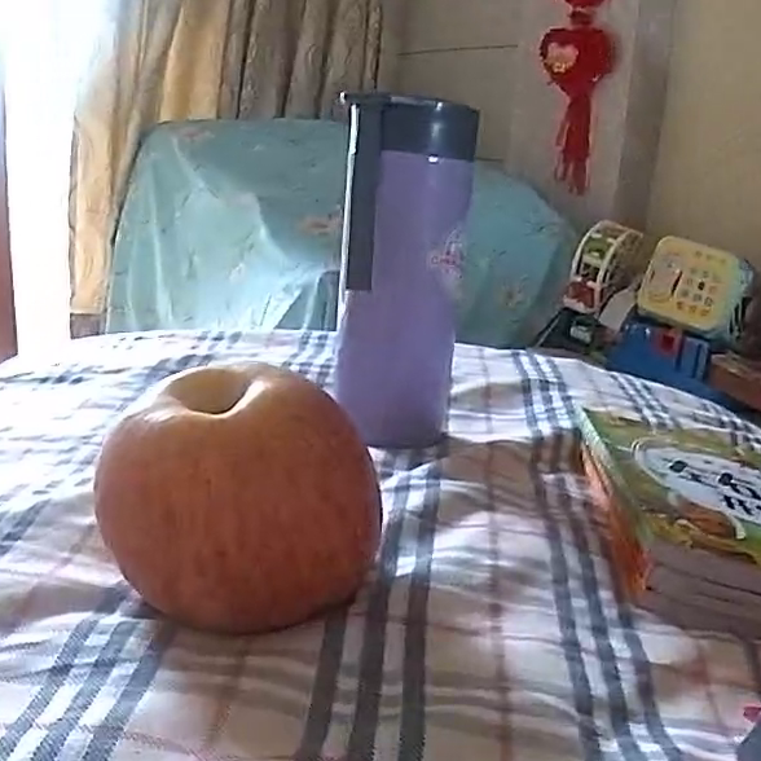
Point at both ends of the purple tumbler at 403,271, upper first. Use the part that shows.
427,98 and 378,449

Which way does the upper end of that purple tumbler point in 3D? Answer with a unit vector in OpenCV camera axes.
(0.13, -0.96, -0.26)

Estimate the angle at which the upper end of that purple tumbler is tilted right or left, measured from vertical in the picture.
8° right

